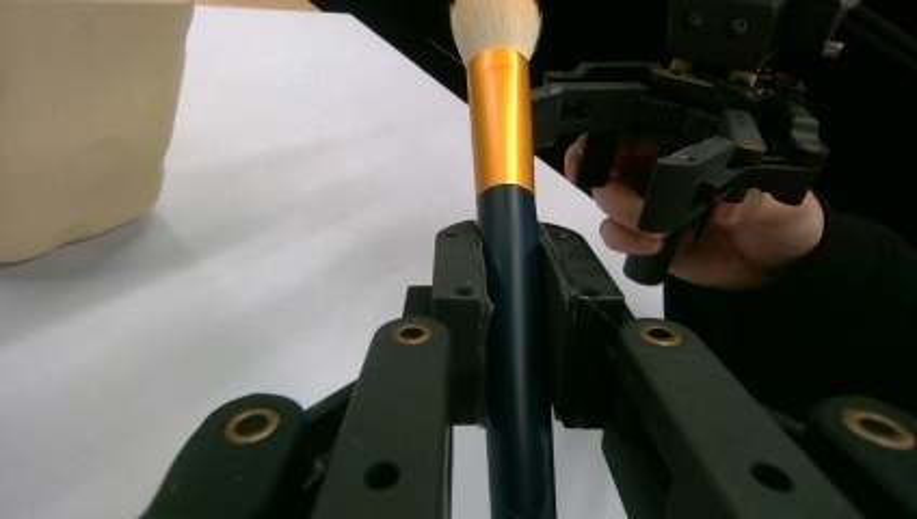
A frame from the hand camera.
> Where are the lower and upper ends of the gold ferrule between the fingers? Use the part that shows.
(507, 193) and (498, 47)
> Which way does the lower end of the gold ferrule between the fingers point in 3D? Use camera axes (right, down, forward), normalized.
(0.04, 0.98, -0.20)
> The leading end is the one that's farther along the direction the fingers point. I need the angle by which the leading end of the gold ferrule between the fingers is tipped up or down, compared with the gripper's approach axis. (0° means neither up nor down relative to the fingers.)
Up by 61°.
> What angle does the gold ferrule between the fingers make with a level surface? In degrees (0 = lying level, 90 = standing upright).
31°.
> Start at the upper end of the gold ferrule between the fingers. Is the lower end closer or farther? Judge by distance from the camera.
Closer.
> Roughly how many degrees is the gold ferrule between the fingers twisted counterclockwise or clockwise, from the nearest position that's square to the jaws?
Counterclockwise by 3°.
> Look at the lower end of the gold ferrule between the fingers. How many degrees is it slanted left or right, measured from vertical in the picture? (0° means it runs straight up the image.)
Right by 4°.
